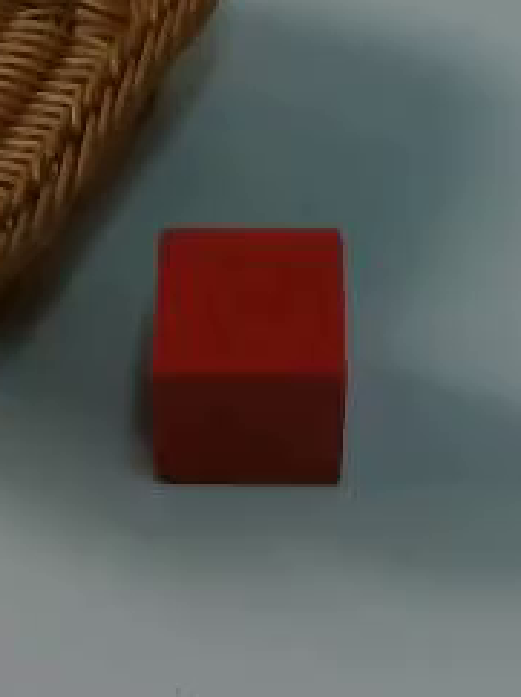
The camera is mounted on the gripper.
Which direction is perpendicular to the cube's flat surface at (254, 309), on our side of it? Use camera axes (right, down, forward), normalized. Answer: (-0.02, -0.62, -0.79)
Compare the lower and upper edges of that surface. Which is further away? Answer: Upper.
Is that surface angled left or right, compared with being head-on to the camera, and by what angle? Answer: 1° left.
